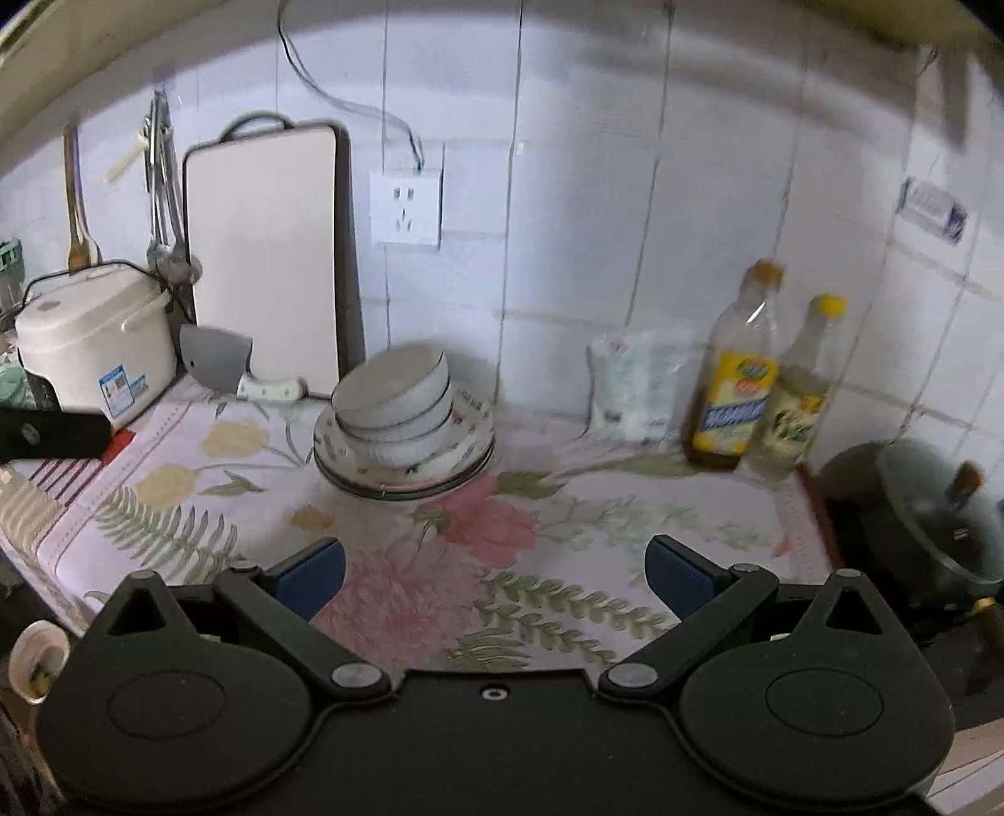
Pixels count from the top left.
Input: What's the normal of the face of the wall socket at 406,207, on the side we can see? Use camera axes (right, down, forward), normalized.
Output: (-0.18, 0.56, -0.81)
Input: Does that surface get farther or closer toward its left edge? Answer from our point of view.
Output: Farther.
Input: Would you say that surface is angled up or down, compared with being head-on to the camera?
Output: Down.
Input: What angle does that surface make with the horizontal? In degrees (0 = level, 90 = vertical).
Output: 89 degrees.
